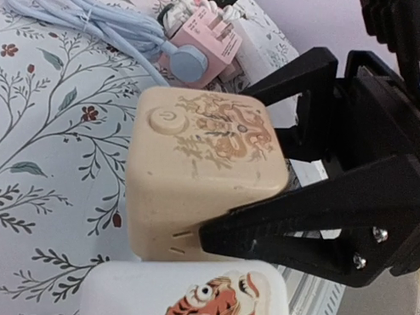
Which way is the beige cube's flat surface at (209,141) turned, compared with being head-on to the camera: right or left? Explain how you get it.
Normal (right, down, forward): [0.20, -0.70, -0.69]
Result: right

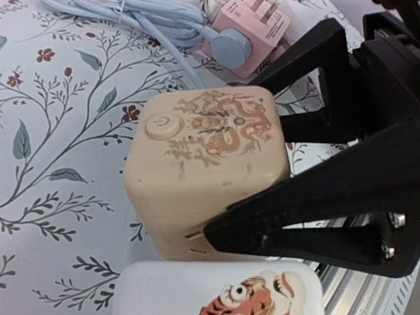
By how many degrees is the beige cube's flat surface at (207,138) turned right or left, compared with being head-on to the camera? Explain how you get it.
Normal (right, down, forward): [-0.09, -0.70, -0.71]
Result: 8° left

